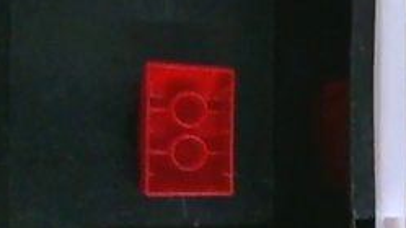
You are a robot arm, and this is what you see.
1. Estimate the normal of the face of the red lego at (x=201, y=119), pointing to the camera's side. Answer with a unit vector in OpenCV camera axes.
[0.17, -0.07, -0.98]
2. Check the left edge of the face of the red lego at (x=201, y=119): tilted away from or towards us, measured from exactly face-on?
Towards us.
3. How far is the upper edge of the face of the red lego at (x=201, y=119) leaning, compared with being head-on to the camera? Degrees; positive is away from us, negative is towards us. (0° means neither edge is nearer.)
4
